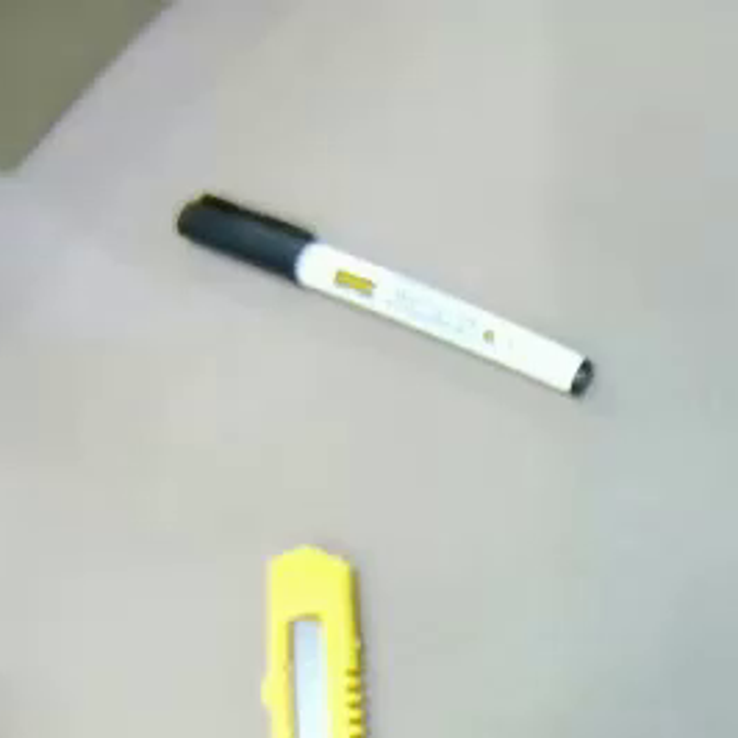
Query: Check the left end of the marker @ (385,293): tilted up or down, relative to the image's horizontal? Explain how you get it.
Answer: Ends: left (181,209); right (589,384)
Result: up
